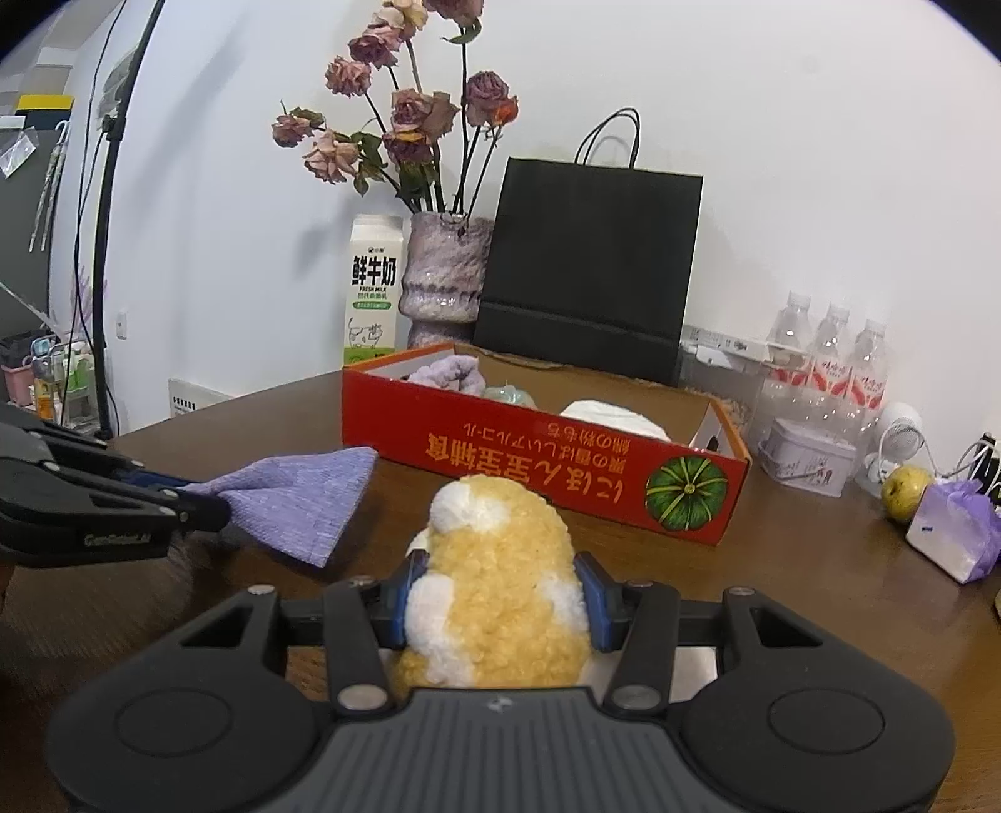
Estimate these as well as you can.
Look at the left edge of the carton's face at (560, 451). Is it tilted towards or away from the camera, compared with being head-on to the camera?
away from the camera
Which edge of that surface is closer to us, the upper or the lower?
the upper edge
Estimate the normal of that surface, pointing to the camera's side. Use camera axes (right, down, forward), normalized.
x=-0.32, y=0.26, z=-0.91
